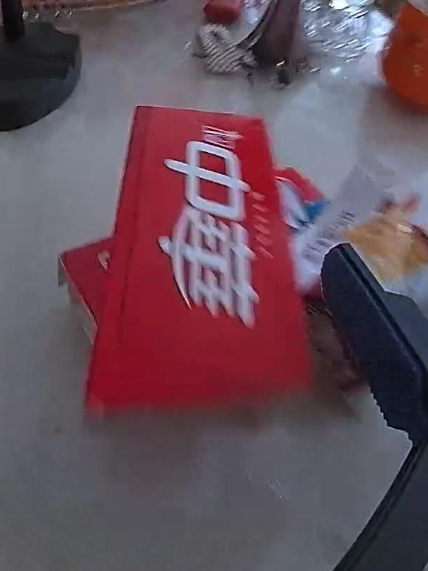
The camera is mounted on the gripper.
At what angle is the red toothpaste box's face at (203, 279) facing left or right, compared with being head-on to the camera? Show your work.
Normal (right, down, forward): (0.17, -0.50, -0.85)
Result: 10° right
